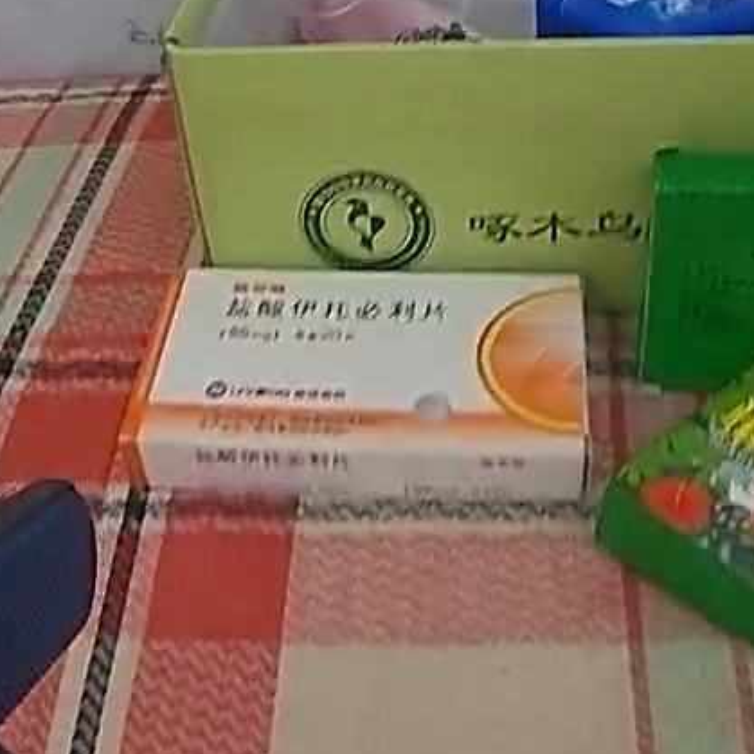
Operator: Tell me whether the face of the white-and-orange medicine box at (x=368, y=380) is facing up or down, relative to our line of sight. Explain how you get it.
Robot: Normal (right, down, forward): x=-0.07, y=-0.70, z=-0.71
Result: up
